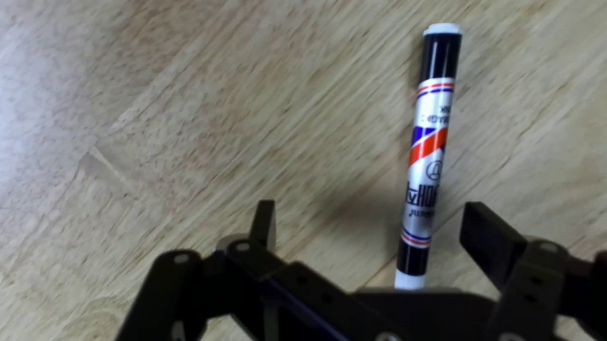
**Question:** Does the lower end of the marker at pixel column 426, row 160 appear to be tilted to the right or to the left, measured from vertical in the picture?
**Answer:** to the left

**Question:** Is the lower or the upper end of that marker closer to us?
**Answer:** the upper end

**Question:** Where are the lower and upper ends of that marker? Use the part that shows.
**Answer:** column 407, row 290 and column 446, row 23

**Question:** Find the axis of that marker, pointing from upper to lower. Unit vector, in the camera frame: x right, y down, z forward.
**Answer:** (-0.06, 0.97, 0.25)

